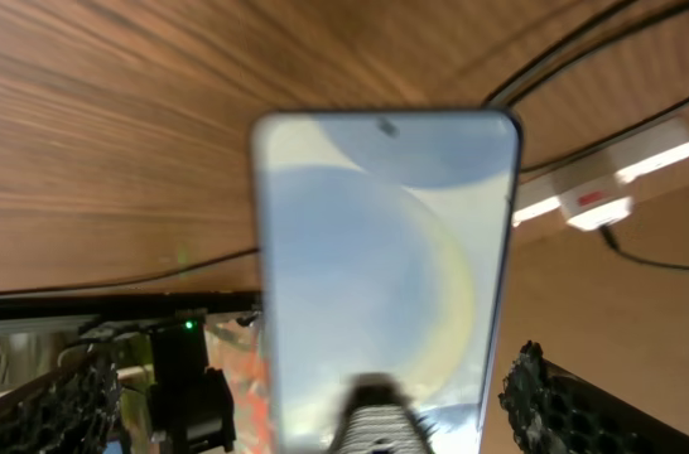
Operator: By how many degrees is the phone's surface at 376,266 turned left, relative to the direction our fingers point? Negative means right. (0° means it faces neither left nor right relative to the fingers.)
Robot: 0
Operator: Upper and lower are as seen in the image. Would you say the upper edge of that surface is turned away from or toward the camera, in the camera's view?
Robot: Toward the camera
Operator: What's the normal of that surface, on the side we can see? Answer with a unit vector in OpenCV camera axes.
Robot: (0.06, 0.33, -0.94)
